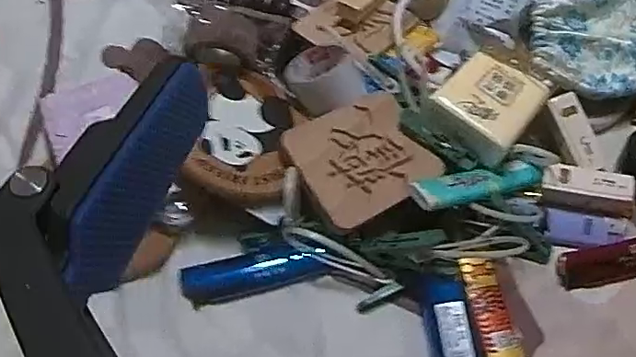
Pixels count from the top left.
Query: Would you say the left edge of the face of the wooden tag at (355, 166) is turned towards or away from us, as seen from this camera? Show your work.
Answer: Normal (right, down, forward): (0.19, -0.35, -0.92)
Result: towards
